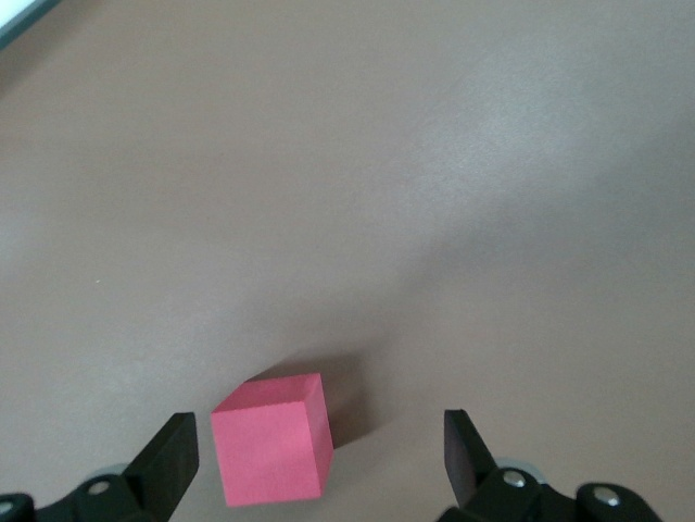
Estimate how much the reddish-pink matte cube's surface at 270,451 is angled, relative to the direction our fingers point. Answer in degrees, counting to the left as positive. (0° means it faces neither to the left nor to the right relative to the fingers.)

6

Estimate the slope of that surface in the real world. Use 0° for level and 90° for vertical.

1 degree.

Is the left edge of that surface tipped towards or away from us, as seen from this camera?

Away from us.

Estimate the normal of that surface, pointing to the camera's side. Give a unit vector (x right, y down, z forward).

(-0.11, 0.02, -0.99)

